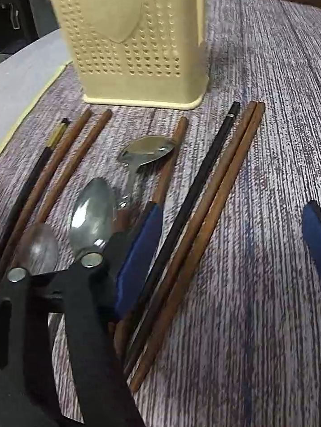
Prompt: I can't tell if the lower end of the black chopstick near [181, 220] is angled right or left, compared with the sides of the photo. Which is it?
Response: left

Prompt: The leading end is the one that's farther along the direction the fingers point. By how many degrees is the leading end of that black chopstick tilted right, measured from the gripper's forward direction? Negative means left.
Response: 19

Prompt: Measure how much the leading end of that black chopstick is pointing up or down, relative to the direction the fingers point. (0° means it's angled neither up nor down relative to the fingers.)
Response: up by 28°

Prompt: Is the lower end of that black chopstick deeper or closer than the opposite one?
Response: closer

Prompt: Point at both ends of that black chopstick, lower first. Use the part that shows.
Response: [126, 337] and [238, 101]

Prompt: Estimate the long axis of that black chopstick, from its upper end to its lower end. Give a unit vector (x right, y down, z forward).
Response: x=-0.44, y=0.81, z=-0.39

